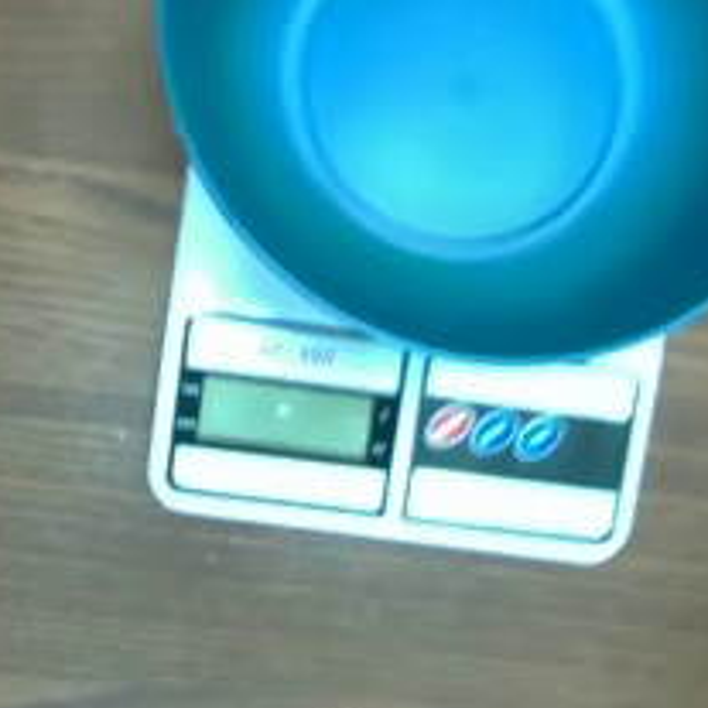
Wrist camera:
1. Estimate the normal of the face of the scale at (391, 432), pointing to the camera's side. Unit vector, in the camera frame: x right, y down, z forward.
[0.07, 0.05, -1.00]
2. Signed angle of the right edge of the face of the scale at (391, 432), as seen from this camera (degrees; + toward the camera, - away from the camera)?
-6
